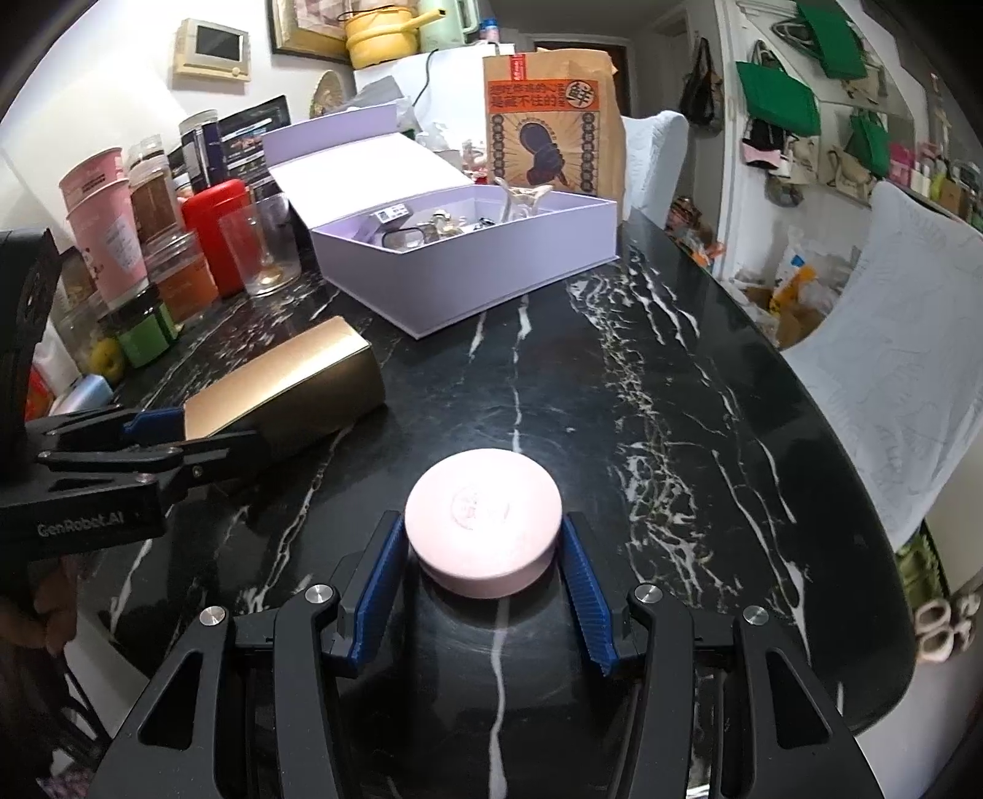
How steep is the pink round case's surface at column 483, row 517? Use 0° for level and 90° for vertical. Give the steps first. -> Normal (right, down, forward): (-0.08, -0.76, -0.64)
Up: (-0.08, -0.77, -0.63)
Result: 1°
